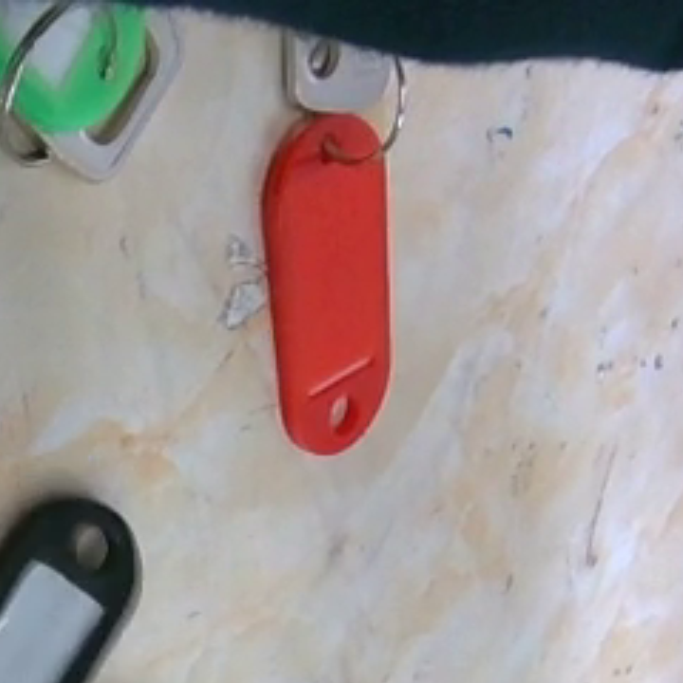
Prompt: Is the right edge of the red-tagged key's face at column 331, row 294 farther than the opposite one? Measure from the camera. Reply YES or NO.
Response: YES

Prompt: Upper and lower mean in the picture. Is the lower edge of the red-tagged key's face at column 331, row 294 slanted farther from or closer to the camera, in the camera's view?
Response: Farther.

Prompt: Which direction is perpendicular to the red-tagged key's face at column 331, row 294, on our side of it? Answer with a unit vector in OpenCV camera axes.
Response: [0.72, 0.21, -0.66]

